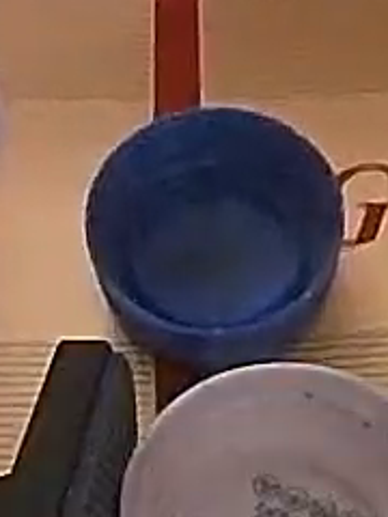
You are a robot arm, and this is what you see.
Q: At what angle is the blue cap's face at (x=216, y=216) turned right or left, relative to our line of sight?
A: 0 degrees
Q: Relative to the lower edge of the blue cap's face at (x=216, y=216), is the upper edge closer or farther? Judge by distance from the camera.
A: Farther
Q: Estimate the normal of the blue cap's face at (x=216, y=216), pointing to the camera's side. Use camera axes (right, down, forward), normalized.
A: (-0.01, -0.26, -0.97)
